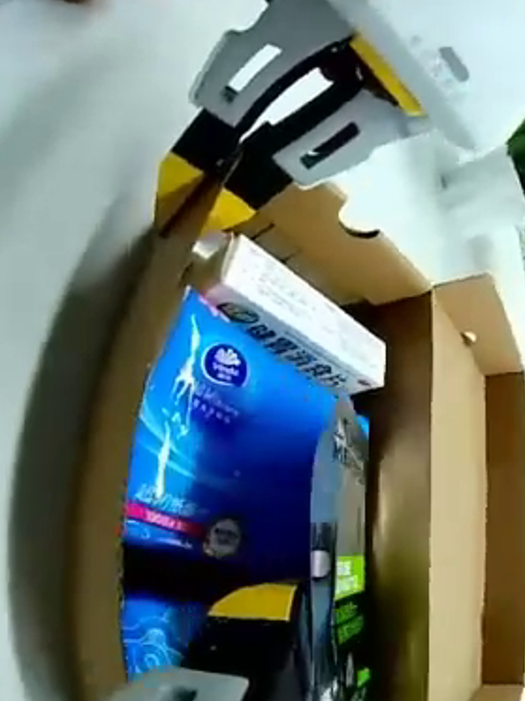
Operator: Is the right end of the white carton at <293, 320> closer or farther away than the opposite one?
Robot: Farther away.
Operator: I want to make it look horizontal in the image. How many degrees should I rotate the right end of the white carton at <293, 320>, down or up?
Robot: Turn it up by 36 deg.
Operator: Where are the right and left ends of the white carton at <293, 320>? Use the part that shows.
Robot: <382, 385> and <206, 256>
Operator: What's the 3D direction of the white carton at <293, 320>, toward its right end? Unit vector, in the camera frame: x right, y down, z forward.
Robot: x=0.73, y=0.44, z=0.51
